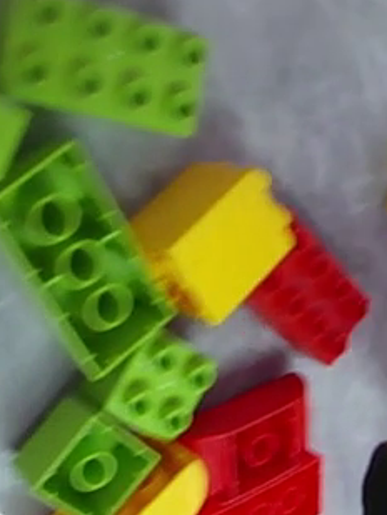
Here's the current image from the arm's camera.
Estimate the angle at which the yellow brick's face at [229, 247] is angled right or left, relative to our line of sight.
39° right

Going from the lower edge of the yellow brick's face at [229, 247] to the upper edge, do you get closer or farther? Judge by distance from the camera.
closer

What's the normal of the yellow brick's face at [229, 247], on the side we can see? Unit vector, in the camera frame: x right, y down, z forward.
x=0.58, y=0.18, z=-0.79

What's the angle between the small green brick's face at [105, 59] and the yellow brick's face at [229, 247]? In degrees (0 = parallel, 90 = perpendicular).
1°

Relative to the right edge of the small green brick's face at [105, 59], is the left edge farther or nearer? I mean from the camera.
nearer

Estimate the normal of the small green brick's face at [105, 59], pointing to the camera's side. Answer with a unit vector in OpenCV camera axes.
x=0.59, y=0.19, z=-0.79

